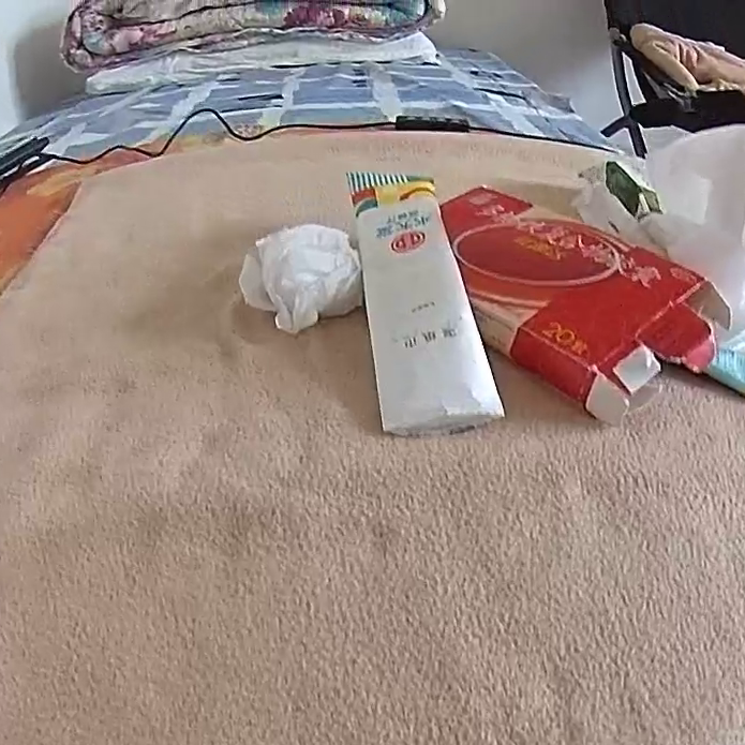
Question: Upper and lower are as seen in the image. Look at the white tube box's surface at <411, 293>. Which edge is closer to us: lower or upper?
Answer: the lower edge

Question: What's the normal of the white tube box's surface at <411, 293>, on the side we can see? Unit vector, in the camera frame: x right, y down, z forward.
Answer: (-0.33, -0.63, -0.71)

